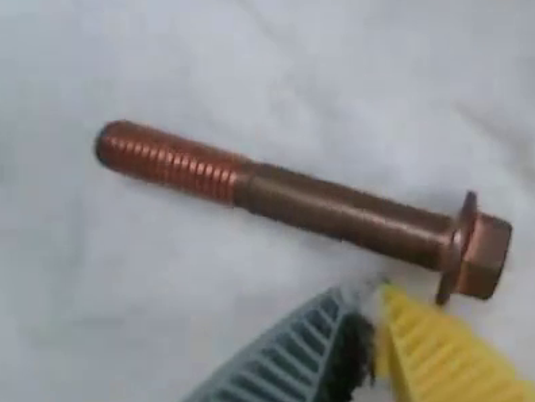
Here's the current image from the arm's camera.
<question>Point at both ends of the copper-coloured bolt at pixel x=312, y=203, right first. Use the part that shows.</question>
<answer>x=505, y=263 and x=96, y=136</answer>
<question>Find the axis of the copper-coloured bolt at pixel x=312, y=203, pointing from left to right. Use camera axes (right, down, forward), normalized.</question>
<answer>(0.91, 0.29, -0.29)</answer>
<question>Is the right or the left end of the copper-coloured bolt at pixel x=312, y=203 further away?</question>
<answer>Left.</answer>
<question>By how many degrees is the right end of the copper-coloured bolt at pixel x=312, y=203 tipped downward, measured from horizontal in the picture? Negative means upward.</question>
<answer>17</answer>
